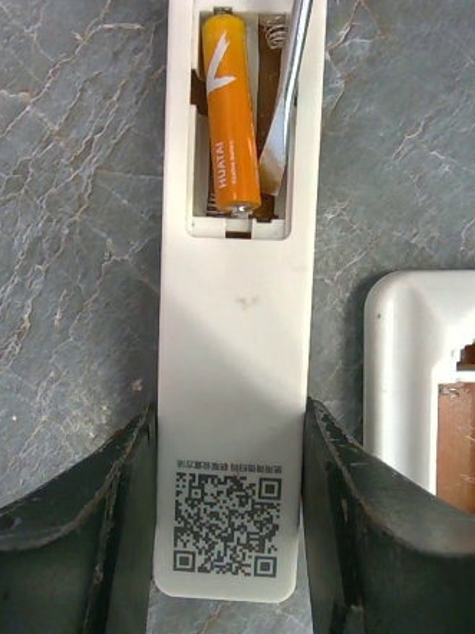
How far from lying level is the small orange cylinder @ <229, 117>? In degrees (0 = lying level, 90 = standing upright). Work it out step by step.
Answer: Ends: upper <221, 10>; lower <237, 213>
Axis, lower to upper (right, down, forward): [-0.08, -0.99, 0.06]
Up: [0.07, 0.05, -1.00]
Result: 6 degrees.
